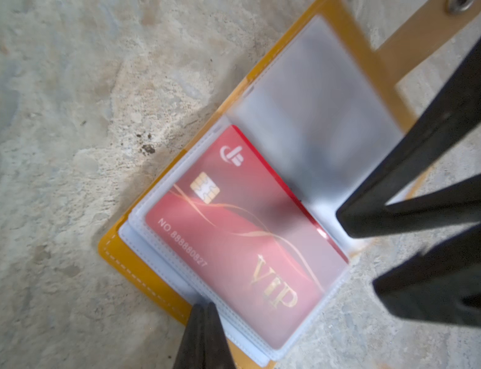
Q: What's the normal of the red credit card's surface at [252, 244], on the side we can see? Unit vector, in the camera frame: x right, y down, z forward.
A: [0.35, -0.06, -0.93]
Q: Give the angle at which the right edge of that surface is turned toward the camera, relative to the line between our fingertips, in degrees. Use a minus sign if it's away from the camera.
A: -10
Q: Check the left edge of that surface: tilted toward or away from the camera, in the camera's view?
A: Toward.
